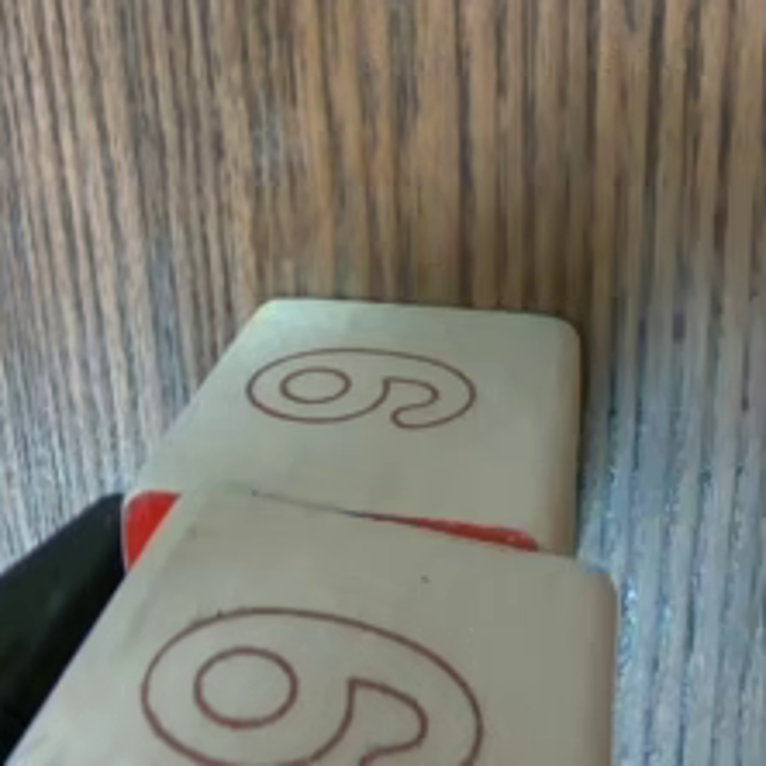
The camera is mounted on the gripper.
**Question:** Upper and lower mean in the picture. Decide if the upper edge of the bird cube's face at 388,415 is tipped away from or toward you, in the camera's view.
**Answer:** Away from me.

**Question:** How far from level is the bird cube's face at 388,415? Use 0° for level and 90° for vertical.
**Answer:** 88 degrees.

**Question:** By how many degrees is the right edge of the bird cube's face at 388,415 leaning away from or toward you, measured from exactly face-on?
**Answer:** Toward me by 2 degrees.

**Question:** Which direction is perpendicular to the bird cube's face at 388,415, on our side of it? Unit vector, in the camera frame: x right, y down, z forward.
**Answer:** [-0.02, -0.84, -0.54]

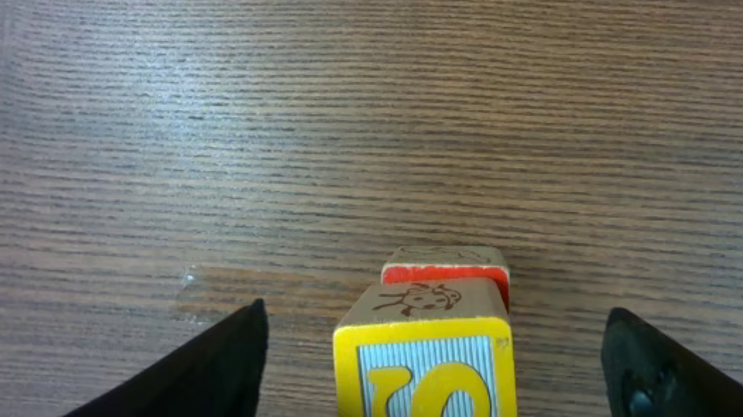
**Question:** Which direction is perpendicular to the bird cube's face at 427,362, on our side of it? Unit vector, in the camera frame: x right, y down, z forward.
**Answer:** [-0.20, 0.06, -0.98]

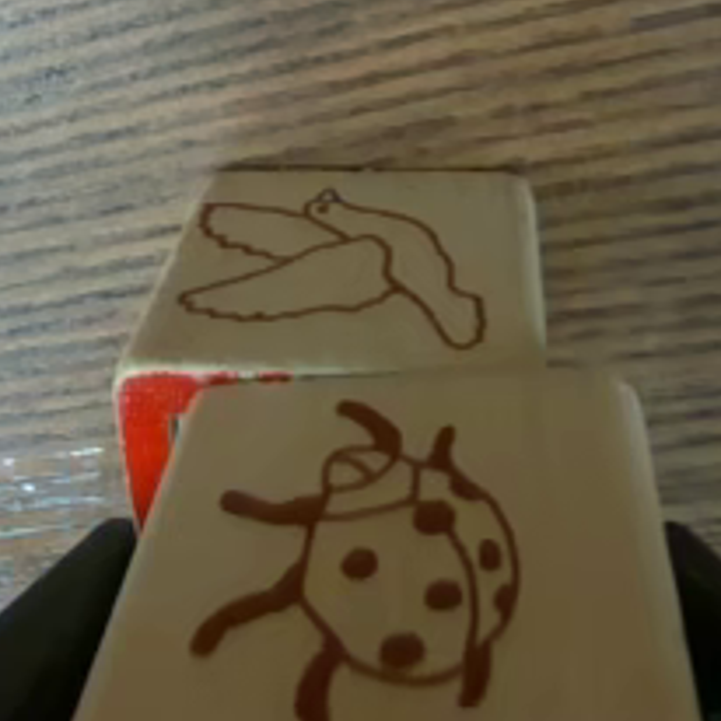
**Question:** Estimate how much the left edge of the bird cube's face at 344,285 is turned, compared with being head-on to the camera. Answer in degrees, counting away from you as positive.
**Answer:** 2

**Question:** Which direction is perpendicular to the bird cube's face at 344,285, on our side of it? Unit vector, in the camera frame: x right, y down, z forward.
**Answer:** [-0.02, -0.75, -0.66]

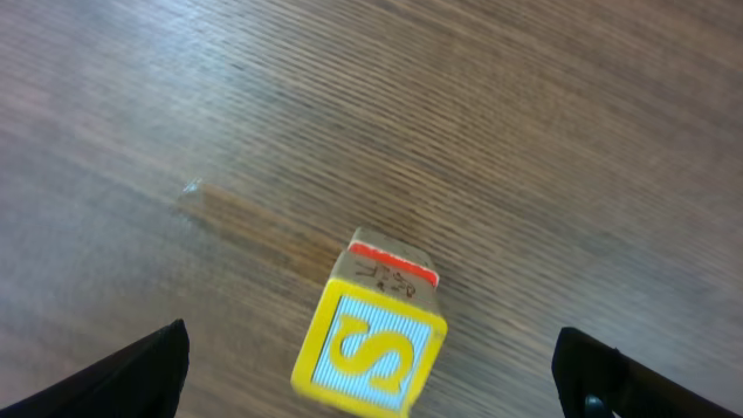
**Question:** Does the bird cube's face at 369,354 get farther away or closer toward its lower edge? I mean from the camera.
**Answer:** Farther away.

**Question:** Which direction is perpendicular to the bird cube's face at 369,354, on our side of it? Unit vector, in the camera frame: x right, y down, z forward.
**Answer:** [-0.03, 0.11, -0.99]

